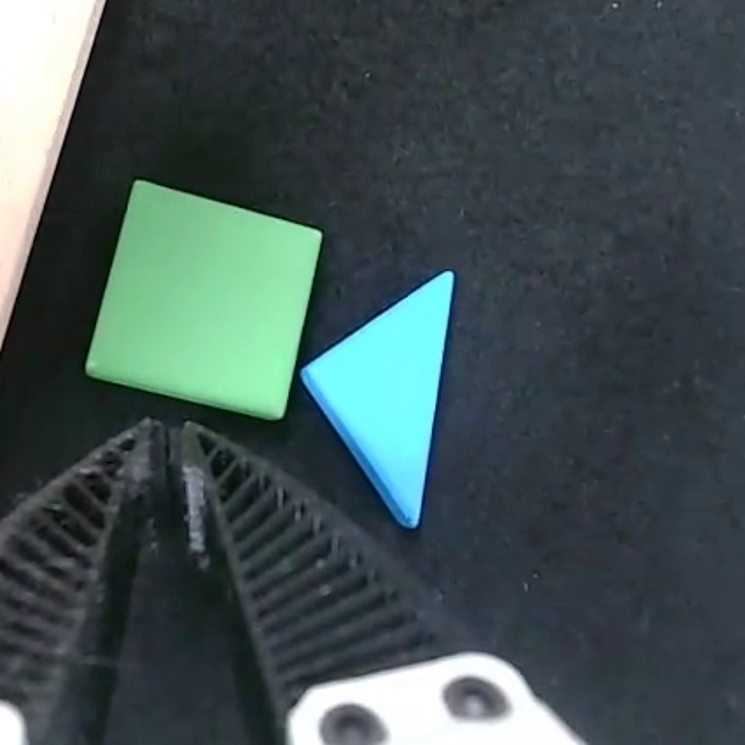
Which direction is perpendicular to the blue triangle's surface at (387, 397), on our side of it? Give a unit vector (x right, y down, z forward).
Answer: [0.30, -0.11, -0.95]
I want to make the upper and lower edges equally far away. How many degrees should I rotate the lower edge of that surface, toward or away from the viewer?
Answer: Turn it 5 degrees away from the viewer.
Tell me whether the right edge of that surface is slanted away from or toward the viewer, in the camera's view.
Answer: Away from the viewer.
